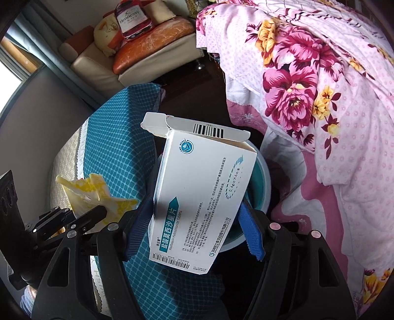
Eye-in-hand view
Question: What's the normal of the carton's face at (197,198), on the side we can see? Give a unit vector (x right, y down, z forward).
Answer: (-0.06, 0.16, -0.99)

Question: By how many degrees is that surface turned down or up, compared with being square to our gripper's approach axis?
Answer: 6° up

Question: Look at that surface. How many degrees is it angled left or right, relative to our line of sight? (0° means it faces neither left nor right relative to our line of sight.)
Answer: 3° left

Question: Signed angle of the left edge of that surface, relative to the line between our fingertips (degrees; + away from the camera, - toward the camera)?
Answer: 4

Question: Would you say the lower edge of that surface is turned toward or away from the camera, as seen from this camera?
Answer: Away

